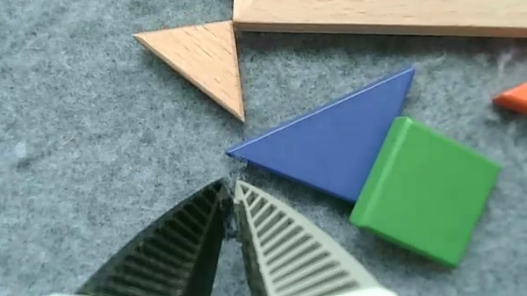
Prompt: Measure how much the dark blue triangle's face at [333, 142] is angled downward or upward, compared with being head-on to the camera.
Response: upward by 3°

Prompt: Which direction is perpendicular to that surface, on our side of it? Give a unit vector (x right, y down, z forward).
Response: [-0.03, -0.03, -1.00]

